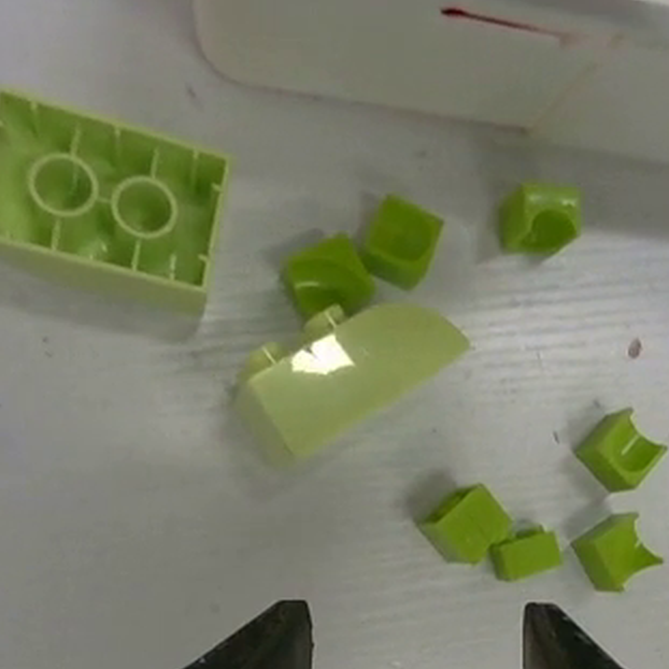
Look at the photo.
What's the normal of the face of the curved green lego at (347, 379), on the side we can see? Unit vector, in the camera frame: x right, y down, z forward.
(0.20, -0.23, -0.95)

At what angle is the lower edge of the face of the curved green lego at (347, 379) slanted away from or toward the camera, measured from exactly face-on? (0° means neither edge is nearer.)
toward by 11 degrees

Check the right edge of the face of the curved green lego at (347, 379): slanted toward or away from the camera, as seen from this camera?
away

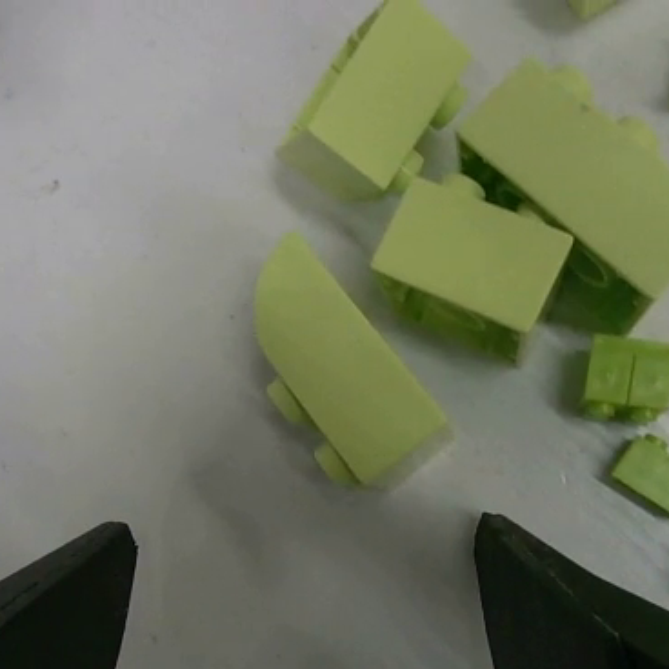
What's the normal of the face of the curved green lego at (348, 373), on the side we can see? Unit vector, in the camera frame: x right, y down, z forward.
(-0.23, -0.23, -0.94)

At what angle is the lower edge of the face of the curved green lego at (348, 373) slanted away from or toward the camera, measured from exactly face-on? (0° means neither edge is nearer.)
toward by 11 degrees

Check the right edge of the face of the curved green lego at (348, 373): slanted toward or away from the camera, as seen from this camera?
toward

